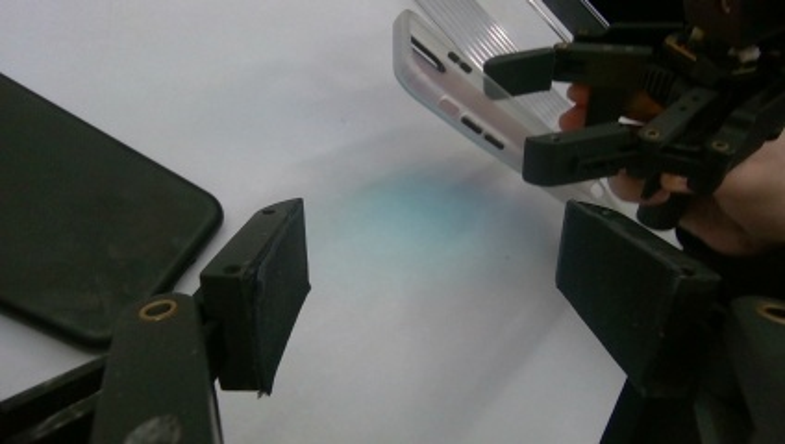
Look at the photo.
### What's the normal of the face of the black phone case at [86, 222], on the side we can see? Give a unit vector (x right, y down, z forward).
[0.47, -0.42, -0.78]

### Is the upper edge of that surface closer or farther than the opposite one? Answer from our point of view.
farther

